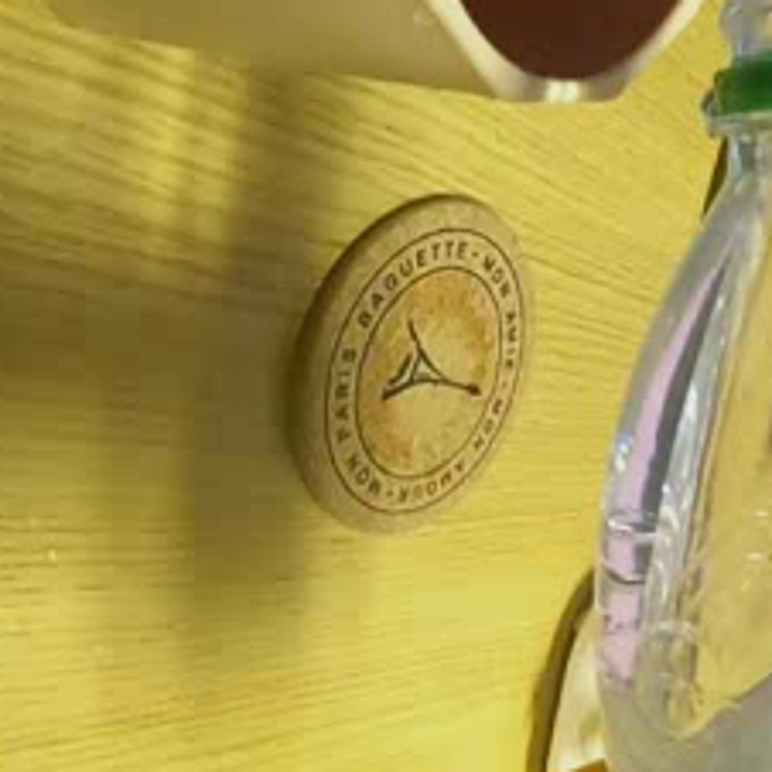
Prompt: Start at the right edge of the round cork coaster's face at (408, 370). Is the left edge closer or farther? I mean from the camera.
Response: closer

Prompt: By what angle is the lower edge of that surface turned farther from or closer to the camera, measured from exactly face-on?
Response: 12° farther from the camera

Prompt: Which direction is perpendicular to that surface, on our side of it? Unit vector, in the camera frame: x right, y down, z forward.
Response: x=0.73, y=0.14, z=-0.67

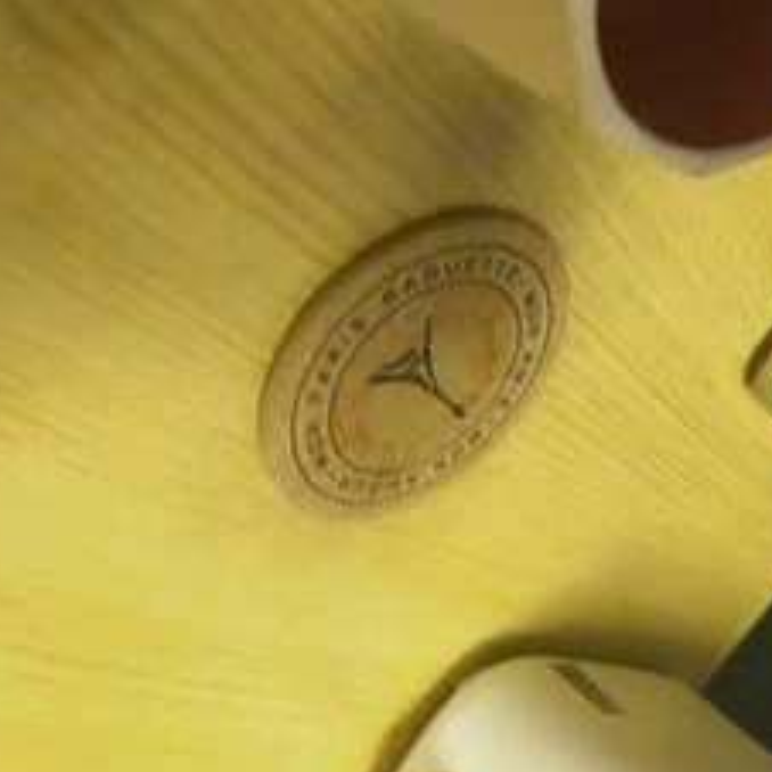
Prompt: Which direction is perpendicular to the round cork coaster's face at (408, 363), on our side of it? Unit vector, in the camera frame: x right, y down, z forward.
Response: x=0.59, y=0.40, z=-0.71

